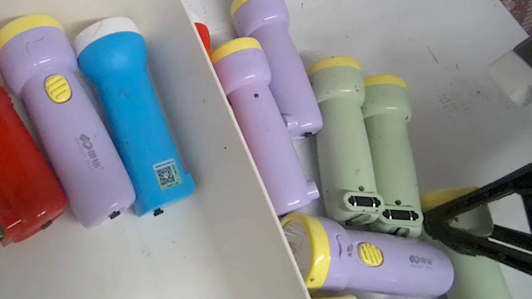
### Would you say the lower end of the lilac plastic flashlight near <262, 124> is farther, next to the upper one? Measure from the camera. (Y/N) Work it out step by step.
Ends: lower <296, 210>; upper <229, 41>
Axis, upper to lower (right, down, forward): [0.37, 0.92, -0.13]
Result: N

